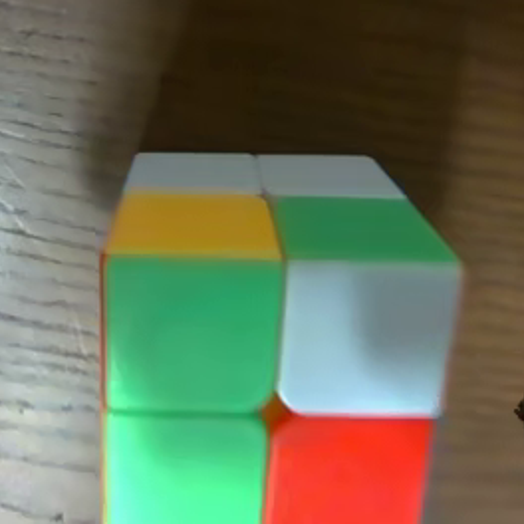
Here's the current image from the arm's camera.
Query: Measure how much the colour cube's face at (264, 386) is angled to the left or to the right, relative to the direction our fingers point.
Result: 1° right
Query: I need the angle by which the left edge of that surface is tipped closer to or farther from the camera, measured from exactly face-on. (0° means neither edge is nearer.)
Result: 6° closer
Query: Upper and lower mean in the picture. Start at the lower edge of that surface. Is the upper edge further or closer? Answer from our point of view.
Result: closer
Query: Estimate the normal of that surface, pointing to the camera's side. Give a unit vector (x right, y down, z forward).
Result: [0.08, 0.42, -0.90]
